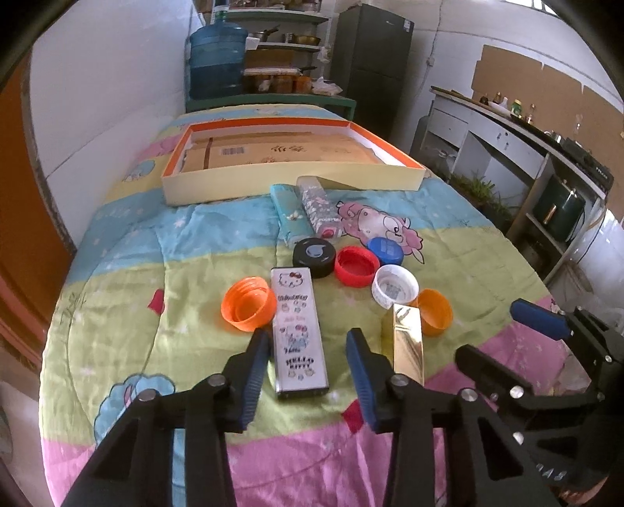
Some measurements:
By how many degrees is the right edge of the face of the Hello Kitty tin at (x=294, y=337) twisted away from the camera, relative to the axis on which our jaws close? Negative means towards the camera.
5

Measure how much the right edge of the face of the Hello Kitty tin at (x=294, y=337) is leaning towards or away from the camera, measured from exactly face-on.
Away by 3 deg.

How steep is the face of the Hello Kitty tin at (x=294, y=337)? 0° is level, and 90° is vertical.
1 deg.

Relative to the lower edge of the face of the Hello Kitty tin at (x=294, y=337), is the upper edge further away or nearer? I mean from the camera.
Further away.

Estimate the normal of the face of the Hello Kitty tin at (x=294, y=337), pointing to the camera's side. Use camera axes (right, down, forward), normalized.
x=0.11, y=-0.72, z=-0.68

